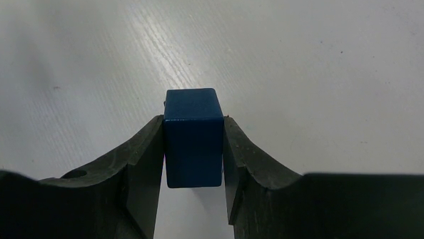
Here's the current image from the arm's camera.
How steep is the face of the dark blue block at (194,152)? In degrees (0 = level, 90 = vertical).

38 deg.

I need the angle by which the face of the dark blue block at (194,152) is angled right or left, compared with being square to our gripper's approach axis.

5 deg right.

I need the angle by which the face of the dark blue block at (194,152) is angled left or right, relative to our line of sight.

3 deg right.

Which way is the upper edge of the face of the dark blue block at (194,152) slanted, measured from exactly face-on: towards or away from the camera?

Towards.

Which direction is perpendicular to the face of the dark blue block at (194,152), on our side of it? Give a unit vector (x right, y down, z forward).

[0.09, 0.49, -0.86]

